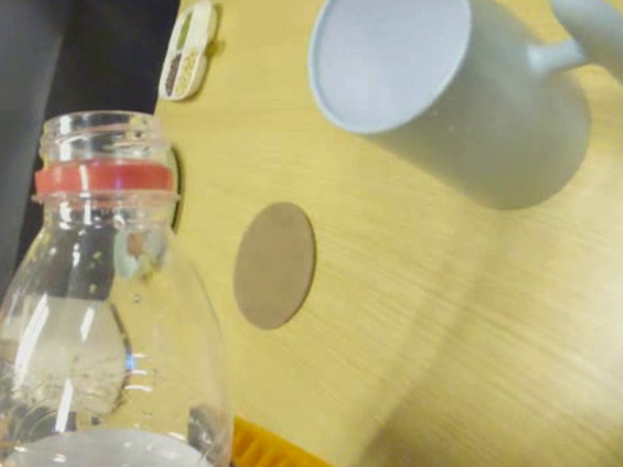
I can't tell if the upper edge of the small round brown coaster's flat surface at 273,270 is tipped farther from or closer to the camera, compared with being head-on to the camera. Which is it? farther
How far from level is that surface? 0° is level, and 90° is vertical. 1°
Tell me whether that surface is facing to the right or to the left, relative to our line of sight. left
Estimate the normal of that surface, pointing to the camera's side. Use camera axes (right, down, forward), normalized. [-0.75, -0.21, -0.63]
